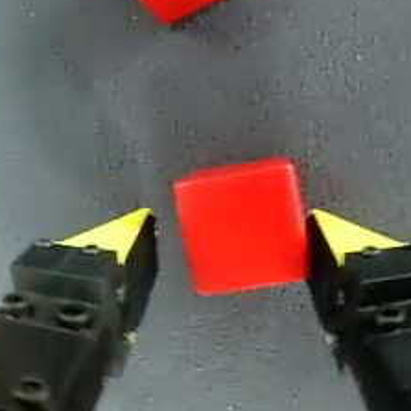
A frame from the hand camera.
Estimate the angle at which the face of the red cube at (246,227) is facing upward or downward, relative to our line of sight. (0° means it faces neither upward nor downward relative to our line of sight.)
17 deg downward

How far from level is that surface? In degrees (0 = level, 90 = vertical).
3 deg

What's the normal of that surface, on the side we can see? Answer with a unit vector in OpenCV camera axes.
(-0.09, 0.23, -0.97)

